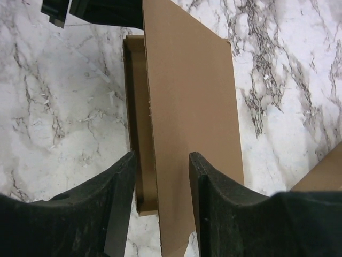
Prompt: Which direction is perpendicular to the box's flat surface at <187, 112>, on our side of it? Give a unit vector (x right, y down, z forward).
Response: x=0.78, y=-0.10, z=-0.62

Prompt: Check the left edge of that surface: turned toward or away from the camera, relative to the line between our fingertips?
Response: toward

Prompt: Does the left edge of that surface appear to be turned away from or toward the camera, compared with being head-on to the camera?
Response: toward

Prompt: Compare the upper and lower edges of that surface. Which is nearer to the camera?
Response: lower

